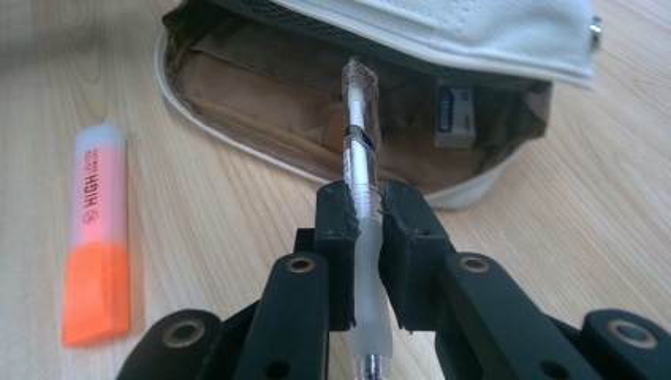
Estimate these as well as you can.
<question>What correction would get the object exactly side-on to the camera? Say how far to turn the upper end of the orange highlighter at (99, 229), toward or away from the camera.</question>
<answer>Turn it 32 degrees toward the camera</answer>
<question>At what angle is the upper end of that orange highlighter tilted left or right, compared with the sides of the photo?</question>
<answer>2 degrees right</answer>
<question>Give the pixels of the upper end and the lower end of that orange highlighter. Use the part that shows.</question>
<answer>(102, 122) and (96, 342)</answer>
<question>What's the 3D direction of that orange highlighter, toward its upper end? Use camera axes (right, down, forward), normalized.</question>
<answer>(-0.31, -0.82, 0.49)</answer>
